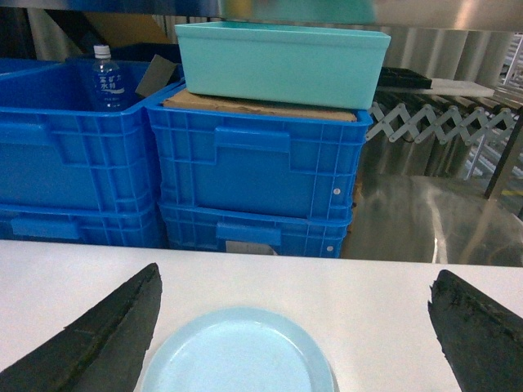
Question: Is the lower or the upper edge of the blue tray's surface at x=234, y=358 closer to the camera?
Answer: The lower edge

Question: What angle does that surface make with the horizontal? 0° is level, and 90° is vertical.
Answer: 2°

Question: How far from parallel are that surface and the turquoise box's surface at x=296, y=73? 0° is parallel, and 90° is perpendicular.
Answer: 87°

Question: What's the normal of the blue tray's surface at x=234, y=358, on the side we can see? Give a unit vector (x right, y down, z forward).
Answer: [0.04, -0.87, -0.49]

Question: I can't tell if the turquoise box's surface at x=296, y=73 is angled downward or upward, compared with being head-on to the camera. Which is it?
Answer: Downward

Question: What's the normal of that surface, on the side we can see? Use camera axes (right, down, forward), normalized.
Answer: [-0.21, 0.52, -0.83]

